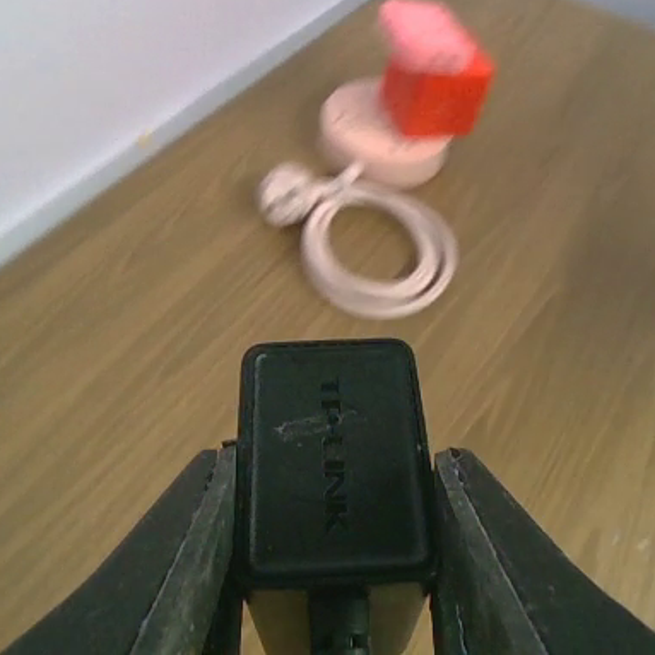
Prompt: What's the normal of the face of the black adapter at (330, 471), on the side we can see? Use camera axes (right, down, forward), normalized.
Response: x=0.02, y=-0.58, z=-0.81

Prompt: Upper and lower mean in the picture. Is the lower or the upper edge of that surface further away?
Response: upper

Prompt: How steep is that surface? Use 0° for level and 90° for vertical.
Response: 6 degrees

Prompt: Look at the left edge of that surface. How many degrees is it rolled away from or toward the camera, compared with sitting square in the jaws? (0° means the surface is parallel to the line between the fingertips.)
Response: 3 degrees toward

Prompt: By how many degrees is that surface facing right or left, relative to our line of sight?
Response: 2 degrees right

